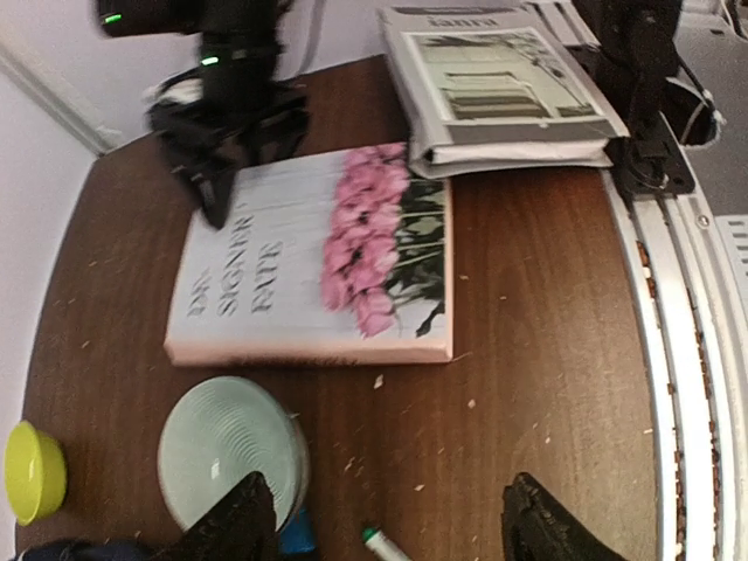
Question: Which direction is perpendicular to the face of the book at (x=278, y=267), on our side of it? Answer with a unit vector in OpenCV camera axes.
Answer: x=-0.29, y=-0.38, z=-0.88

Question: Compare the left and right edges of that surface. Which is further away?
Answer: left

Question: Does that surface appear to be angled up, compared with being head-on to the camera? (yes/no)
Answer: yes

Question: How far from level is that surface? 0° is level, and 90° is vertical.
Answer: 1 degree

